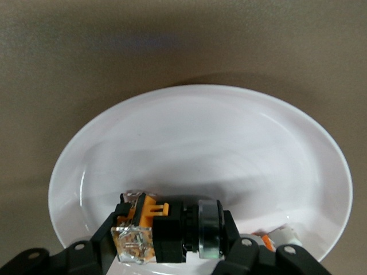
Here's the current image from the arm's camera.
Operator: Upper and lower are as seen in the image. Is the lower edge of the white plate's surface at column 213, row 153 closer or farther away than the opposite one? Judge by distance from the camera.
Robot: farther away
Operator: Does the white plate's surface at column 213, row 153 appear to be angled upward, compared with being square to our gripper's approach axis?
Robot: nope
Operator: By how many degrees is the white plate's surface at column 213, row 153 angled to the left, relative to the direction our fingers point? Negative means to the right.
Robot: 1
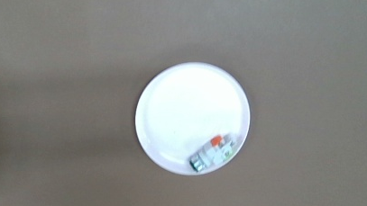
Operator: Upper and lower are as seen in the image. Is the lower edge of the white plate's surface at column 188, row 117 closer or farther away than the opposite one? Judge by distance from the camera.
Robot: farther away
